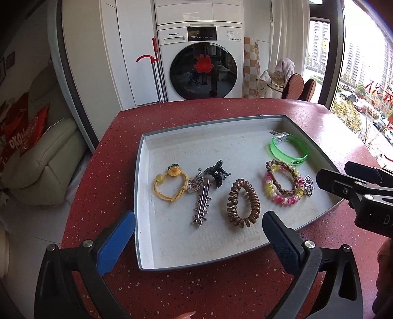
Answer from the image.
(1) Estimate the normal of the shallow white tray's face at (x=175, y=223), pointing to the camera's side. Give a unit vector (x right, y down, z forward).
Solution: [-0.07, -0.70, -0.71]
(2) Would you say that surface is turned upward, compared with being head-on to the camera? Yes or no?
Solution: yes
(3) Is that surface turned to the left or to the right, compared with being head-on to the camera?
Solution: to the left
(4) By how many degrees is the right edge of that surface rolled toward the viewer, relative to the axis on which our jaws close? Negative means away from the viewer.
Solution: 5
